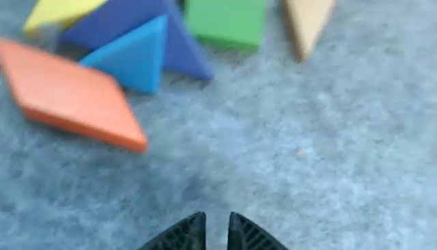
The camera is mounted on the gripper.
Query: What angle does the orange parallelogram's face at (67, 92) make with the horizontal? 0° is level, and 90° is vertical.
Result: 15 deg
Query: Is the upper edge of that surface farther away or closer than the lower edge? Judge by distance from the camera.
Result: Farther away
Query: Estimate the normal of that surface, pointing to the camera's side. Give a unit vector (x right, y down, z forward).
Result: [0.27, -0.45, -0.86]
